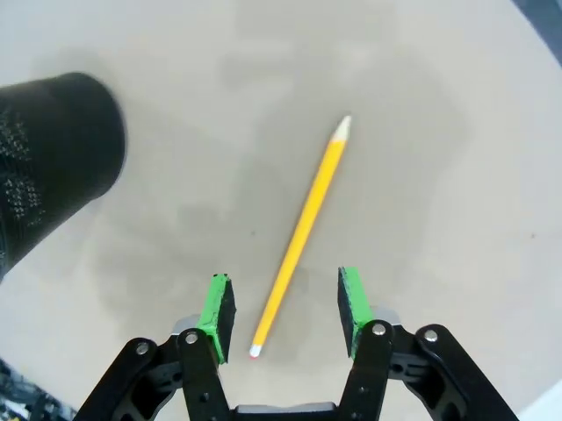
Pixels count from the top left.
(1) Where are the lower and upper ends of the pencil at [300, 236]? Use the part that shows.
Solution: [251, 357] and [347, 115]
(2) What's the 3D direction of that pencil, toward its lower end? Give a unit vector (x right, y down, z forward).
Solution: x=-0.30, y=0.87, z=0.40
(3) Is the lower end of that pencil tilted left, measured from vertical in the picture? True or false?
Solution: True
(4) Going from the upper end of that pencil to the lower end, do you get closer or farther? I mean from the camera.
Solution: Farther
